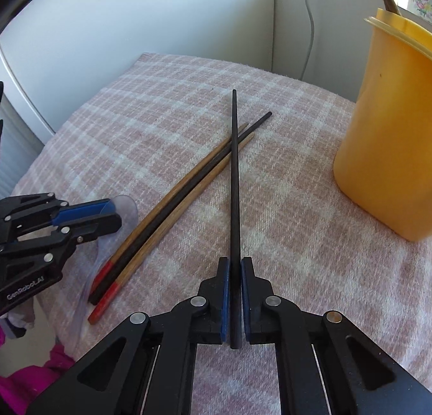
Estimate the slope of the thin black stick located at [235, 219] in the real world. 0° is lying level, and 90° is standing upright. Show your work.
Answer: Ends: upper [234, 89]; lower [236, 349]
Axis, lower to upper (right, down, forward): x=0.03, y=-0.90, z=0.43
Up: x=-0.13, y=-0.43, z=-0.89
Result: 0°
